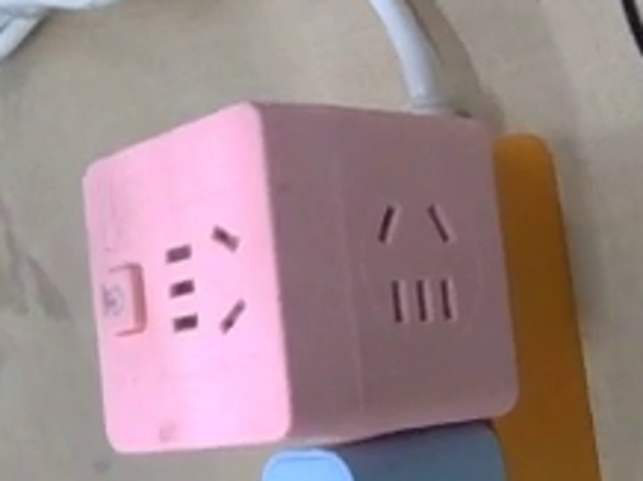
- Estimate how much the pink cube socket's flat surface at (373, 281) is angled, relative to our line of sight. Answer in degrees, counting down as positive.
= -13
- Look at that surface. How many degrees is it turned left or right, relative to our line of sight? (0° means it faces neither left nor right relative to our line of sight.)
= right by 44°
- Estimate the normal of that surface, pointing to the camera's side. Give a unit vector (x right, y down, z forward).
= [0.66, -0.18, -0.73]
